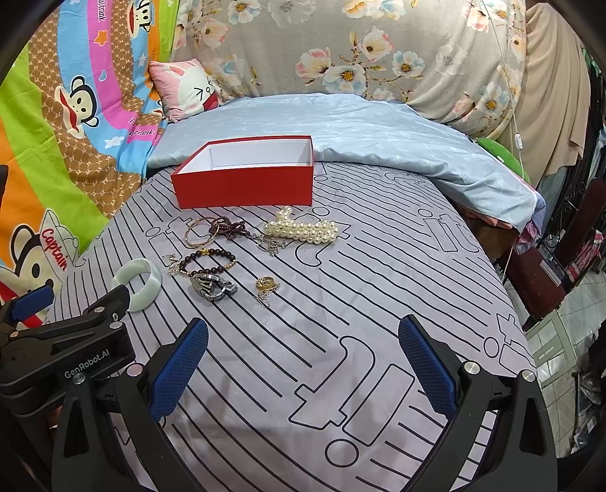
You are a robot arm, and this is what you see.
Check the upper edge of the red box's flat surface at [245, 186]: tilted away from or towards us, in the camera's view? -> towards us
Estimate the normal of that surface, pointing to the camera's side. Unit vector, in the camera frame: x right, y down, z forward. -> [0.00, 0.66, -0.75]
